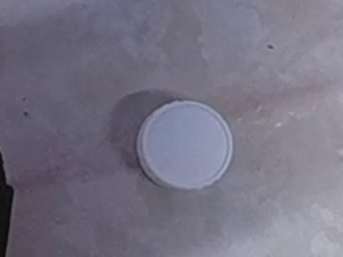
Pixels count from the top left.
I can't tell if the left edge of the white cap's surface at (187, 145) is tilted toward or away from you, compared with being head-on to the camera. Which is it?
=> toward me
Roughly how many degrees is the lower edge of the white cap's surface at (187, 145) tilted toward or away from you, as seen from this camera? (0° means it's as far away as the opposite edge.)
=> toward me by 2 deg
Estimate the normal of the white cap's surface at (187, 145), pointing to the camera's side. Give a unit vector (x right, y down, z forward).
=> x=0.15, y=-0.05, z=-0.99
